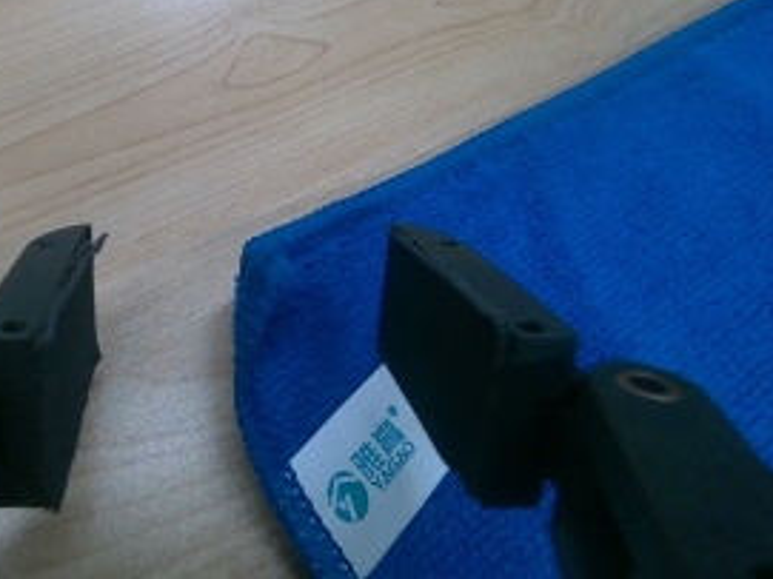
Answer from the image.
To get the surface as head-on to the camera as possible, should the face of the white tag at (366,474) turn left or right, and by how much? Turn it left by 17 degrees
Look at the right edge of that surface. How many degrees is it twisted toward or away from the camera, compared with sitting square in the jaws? Away by 1 degree
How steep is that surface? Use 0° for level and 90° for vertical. 3 degrees
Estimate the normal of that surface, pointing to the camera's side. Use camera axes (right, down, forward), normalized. [0.31, -0.38, -0.87]
